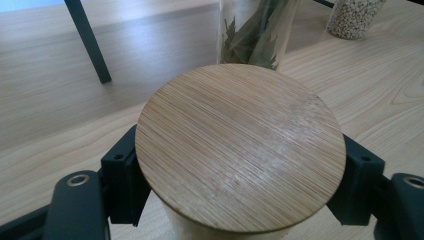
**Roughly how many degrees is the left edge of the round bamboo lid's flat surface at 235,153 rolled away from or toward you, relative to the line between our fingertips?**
toward by 1°

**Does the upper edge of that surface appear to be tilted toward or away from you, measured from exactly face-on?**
away

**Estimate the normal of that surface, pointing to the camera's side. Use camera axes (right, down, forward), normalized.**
(0.02, -0.64, -0.77)

